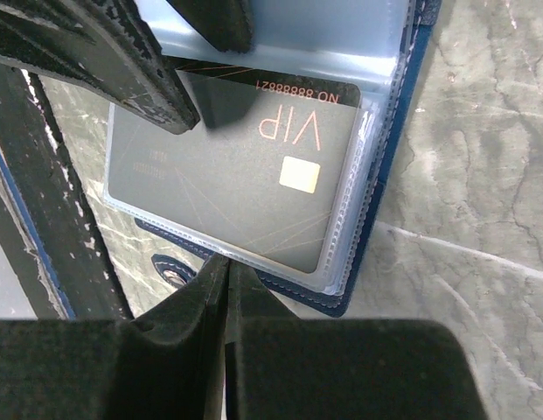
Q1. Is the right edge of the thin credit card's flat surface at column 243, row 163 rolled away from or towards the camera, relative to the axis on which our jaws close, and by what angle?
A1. 29° towards the camera.

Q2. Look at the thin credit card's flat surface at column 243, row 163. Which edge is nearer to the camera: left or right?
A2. The right edge.

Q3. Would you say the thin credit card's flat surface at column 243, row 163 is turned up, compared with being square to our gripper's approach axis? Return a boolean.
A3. True

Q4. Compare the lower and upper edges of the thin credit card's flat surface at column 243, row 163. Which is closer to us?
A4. The upper edge.

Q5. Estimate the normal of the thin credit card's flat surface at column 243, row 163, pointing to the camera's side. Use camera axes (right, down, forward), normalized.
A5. (-0.43, 0.26, -0.87)

